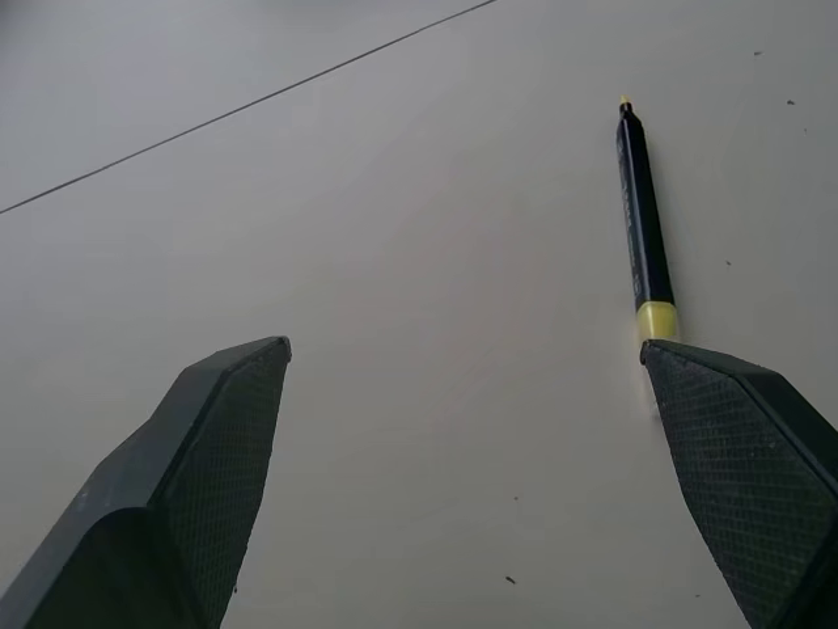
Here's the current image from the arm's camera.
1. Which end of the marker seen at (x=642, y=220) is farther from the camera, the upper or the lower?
The upper end.
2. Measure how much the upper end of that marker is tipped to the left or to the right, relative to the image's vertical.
To the left by 9°.
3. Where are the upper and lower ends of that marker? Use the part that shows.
(x=622, y=96) and (x=660, y=339)
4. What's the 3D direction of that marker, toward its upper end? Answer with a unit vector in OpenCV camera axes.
(0.09, -0.87, 0.48)
